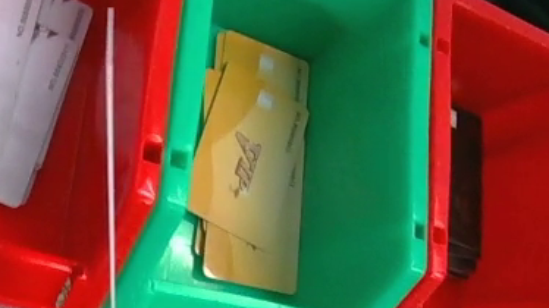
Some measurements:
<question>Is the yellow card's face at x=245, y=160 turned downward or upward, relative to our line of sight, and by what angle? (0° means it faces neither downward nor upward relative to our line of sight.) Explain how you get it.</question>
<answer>Normal (right, down, forward): (0.57, -0.29, -0.76)
Result: upward by 20°</answer>
